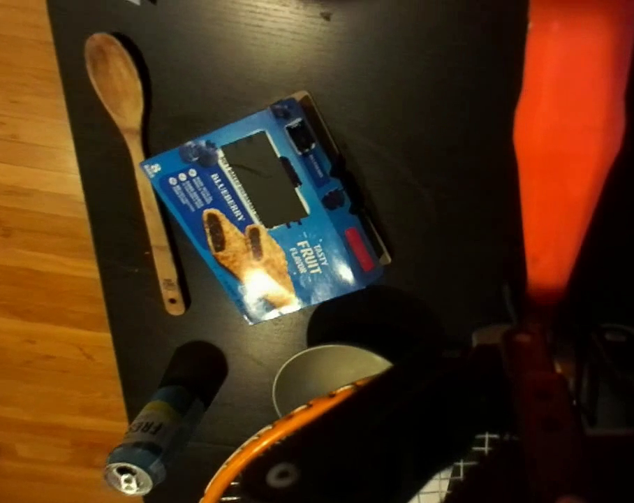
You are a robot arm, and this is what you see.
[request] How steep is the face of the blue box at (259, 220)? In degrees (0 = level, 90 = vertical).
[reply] 1°
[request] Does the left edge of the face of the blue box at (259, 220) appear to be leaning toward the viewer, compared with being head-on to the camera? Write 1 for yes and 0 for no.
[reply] 0
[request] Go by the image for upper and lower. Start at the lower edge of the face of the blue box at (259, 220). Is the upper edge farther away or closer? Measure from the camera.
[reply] closer
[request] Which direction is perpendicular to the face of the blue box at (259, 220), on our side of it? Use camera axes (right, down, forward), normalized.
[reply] (-0.24, 0.47, -0.85)
